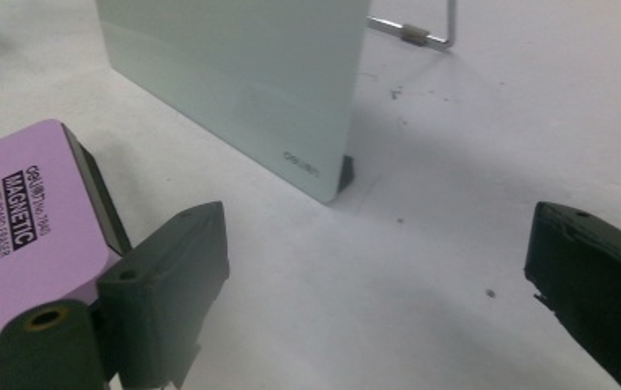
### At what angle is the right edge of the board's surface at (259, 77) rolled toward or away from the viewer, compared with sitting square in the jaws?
toward by 38 degrees

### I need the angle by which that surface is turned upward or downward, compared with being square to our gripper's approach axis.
down by 13 degrees

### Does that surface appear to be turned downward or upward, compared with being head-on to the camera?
down

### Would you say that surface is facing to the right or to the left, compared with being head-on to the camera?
left

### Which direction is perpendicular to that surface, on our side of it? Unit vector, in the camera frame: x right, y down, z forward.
x=-0.67, y=0.39, z=-0.63

